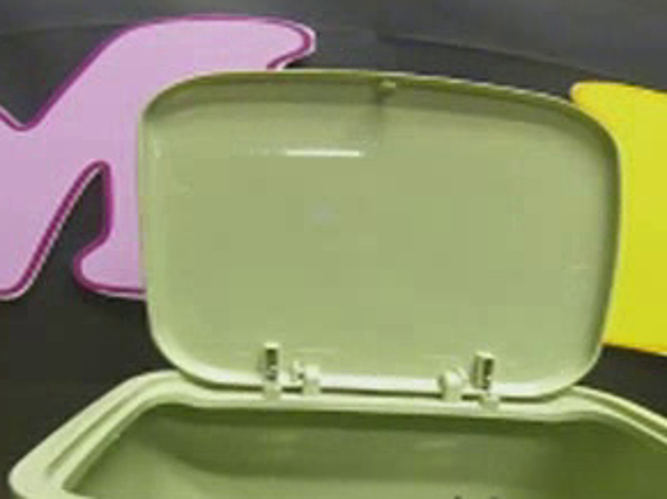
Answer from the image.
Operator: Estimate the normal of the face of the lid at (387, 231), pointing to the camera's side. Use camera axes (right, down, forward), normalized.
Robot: [0.07, 0.06, -1.00]
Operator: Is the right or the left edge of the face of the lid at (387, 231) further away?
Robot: right
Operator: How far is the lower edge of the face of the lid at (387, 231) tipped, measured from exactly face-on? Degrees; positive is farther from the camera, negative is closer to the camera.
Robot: 2
